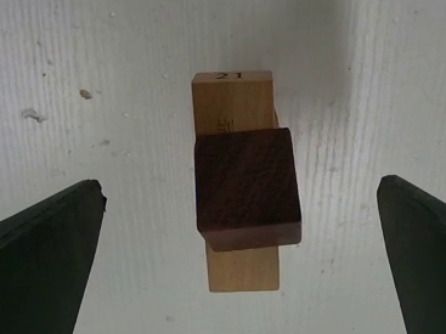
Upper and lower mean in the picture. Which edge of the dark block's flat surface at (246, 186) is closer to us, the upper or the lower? lower
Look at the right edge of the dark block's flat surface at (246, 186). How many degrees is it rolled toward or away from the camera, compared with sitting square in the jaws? 2° toward
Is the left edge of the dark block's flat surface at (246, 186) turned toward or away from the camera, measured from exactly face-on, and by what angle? 3° away
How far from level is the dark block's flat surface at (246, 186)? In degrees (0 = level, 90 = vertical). 34°
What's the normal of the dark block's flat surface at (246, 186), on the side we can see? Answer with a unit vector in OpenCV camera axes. (-0.10, -0.19, -0.98)
